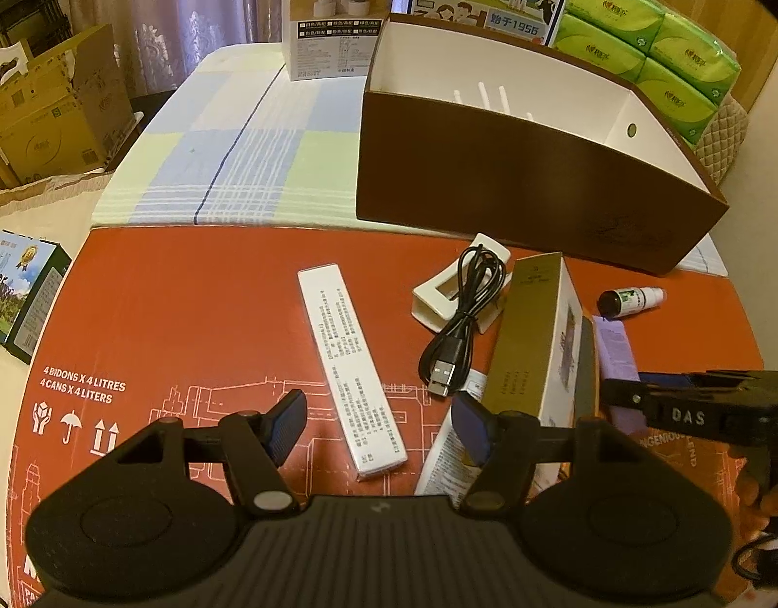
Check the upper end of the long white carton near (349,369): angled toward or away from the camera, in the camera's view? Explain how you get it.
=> Ends: upper (315,266); lower (385,471)
Axis, lower to upper (right, down, forward): x=-0.34, y=-0.81, z=0.47
Result: away
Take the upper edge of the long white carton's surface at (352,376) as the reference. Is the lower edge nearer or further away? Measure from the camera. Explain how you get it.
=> Normal (right, down, forward): x=0.11, y=-0.53, z=-0.84
Result: nearer
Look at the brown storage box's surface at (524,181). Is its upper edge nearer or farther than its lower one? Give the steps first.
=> Normal (right, down, forward): x=-0.07, y=0.87, z=-0.50
Result: nearer
